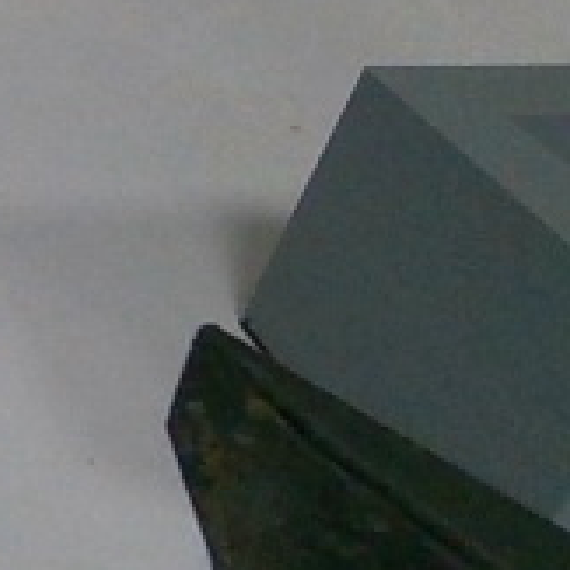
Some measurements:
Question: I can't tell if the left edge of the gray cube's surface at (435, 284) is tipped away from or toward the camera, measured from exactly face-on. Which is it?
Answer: Away.

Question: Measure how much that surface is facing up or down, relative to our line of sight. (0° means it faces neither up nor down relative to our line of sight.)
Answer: Down by 3 deg.

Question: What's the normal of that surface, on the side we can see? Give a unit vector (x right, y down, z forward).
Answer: x=-0.84, y=0.03, z=-0.54

